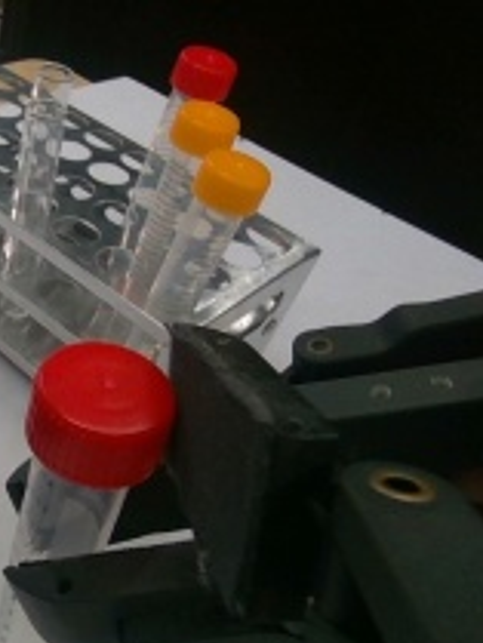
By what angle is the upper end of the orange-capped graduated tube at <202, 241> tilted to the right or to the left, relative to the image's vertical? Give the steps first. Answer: Ends: upper <246, 155>; lower <160, 321>
Result: right by 27°
